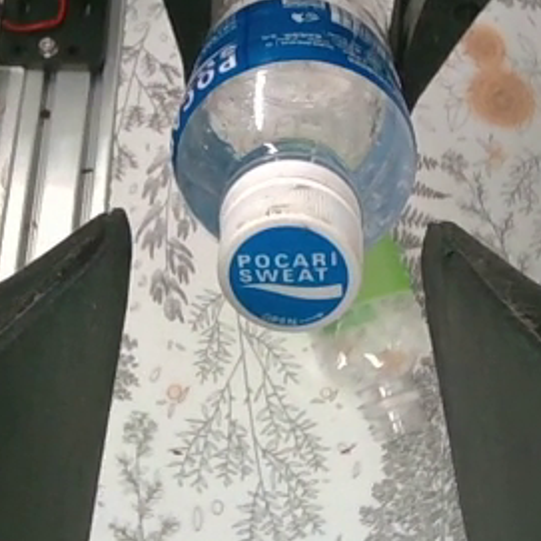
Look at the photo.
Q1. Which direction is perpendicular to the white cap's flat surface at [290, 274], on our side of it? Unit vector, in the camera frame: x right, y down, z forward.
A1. [-0.03, 0.54, -0.84]

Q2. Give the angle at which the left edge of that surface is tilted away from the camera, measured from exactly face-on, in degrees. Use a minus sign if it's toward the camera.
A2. 0

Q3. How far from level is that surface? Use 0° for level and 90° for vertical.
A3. 50 degrees

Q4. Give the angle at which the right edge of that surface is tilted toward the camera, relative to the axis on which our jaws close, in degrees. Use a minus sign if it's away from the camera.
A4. 0

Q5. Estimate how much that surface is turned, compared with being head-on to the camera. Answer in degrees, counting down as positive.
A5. 33

